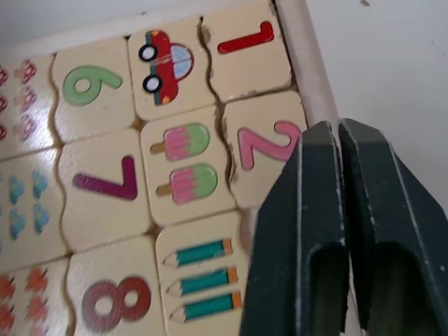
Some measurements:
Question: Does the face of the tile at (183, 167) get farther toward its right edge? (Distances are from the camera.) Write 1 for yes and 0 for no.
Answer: 0

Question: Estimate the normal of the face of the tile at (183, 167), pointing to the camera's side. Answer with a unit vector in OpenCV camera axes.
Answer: [-0.23, -0.10, -0.97]

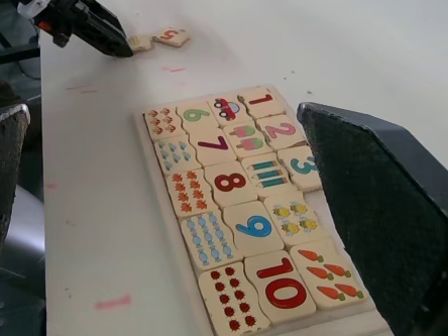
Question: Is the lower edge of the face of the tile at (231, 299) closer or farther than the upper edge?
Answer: closer

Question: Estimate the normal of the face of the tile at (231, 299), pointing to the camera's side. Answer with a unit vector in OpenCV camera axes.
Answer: [0.01, -0.64, -0.77]

